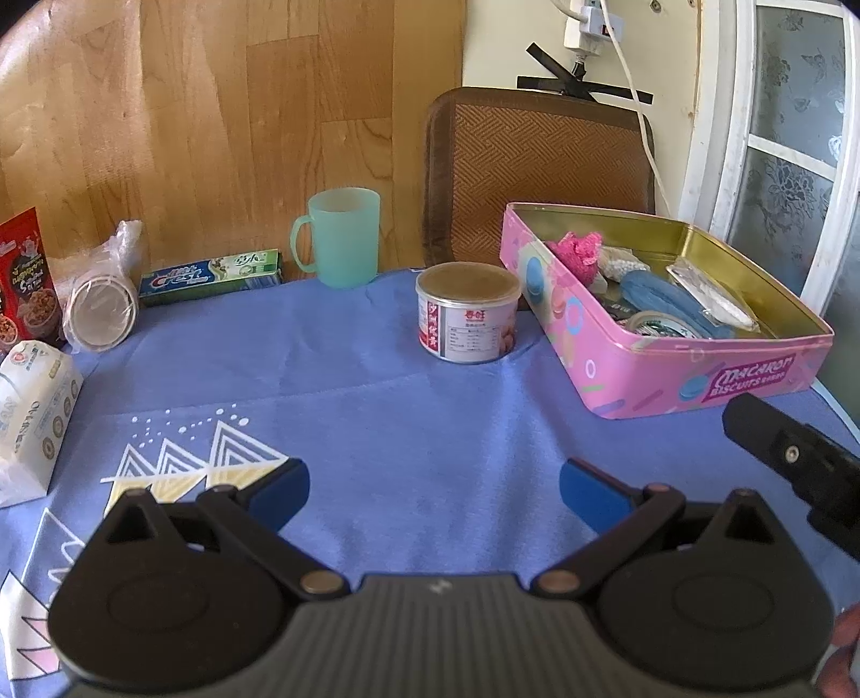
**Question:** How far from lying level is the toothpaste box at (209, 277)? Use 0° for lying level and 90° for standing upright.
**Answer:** 0 degrees

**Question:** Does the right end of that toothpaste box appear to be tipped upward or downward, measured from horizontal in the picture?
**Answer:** Upward

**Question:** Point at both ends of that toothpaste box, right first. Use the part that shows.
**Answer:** (281, 265) and (138, 292)

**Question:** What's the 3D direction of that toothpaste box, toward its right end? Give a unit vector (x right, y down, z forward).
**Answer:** (0.98, -0.12, 0.18)

